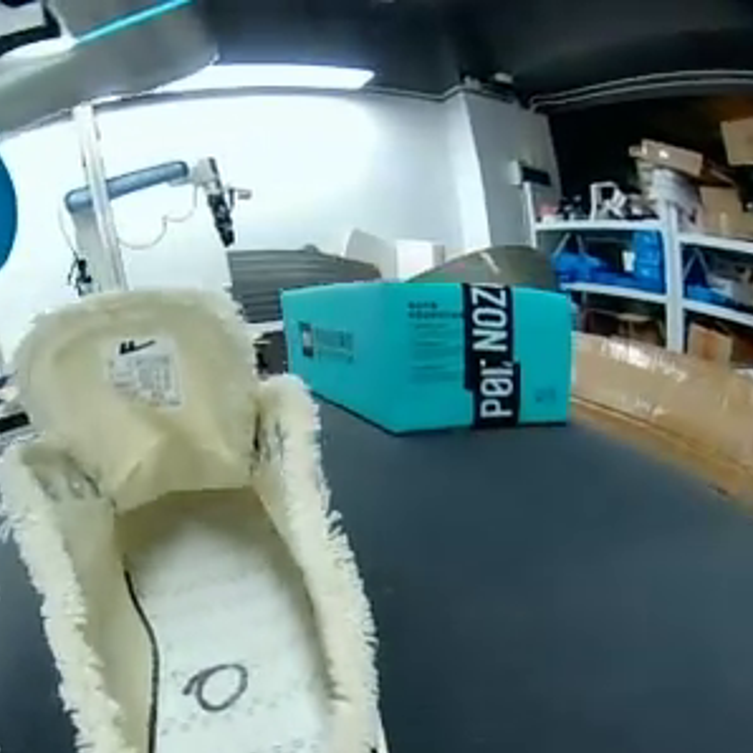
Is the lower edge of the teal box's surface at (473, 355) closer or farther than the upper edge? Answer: farther
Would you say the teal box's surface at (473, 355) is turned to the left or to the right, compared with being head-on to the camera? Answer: to the right
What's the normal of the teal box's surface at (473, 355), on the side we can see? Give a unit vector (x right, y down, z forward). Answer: (0.43, 0.14, -0.89)
